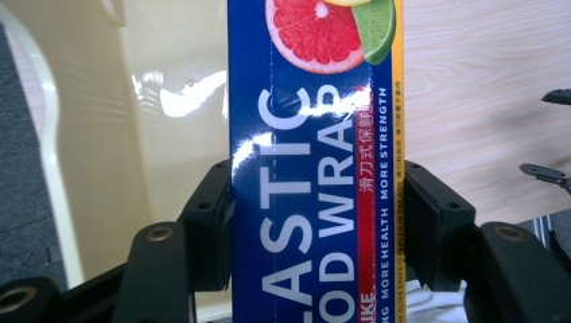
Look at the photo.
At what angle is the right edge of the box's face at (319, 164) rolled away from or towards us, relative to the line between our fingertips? 3 degrees away
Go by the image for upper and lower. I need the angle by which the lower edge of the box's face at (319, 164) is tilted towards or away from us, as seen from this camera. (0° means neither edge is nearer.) 0 degrees
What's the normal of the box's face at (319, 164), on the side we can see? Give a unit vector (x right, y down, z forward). x=0.04, y=-0.01, z=-1.00
